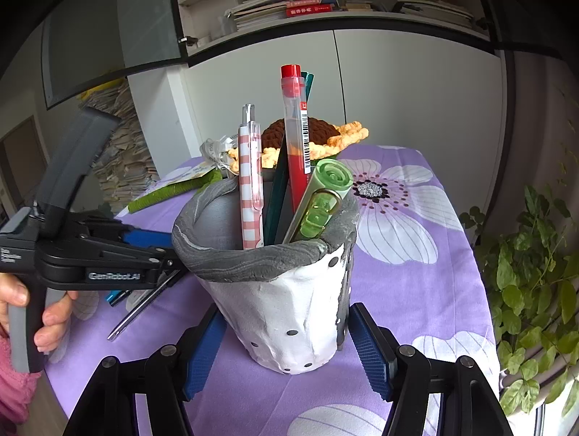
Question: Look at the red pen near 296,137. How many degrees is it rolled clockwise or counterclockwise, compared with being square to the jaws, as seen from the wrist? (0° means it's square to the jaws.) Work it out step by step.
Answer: Ends: lower 300,212; upper 292,64
Axis, upper to lower (right, down, forward): x=0.05, y=0.92, z=0.39
Fingers: x=-0.01, y=-0.13, z=0.99
Result: CCW by 4°

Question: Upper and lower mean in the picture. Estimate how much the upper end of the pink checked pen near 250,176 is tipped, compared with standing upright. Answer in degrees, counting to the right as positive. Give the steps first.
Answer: Ends: upper 249,104; lower 253,249
Axis, lower to upper (right, down, forward): x=-0.02, y=-0.99, z=-0.12
Up: x=-0.15, y=-0.82, z=-0.56
Result: 14

